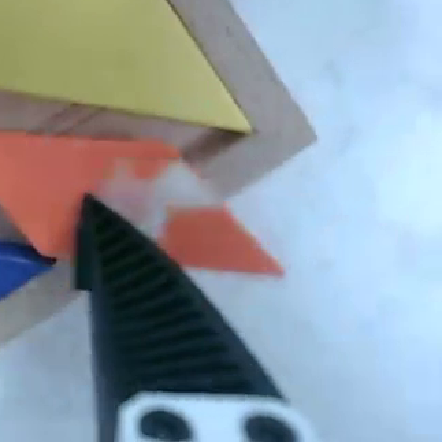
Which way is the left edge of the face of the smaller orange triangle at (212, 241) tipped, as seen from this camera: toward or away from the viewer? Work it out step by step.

Normal (right, down, forward): (0.35, 0.28, -0.90)
Result: toward the viewer

